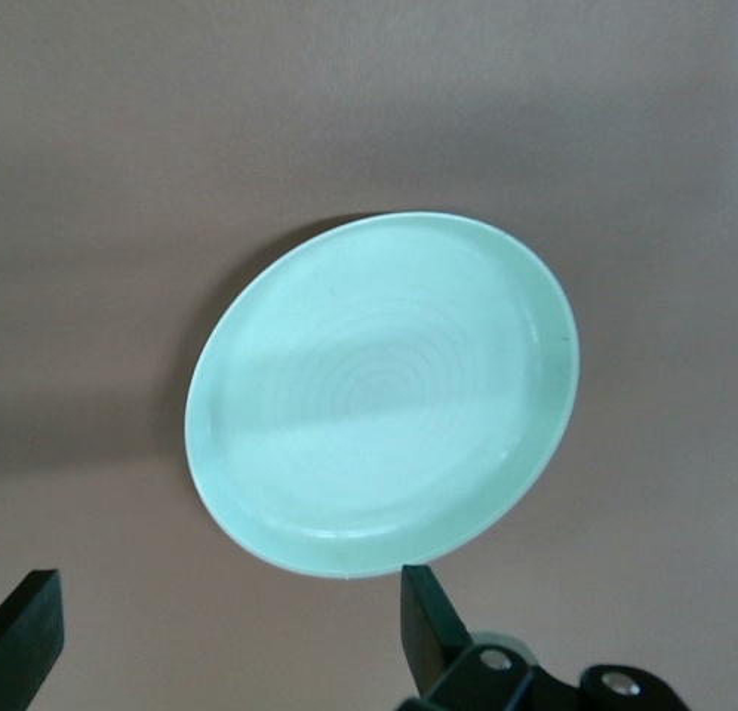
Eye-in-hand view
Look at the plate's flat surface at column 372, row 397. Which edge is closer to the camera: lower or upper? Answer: The upper edge
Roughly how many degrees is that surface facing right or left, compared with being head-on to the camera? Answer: Right by 22°
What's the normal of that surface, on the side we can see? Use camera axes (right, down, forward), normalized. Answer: (0.33, 0.40, -0.85)
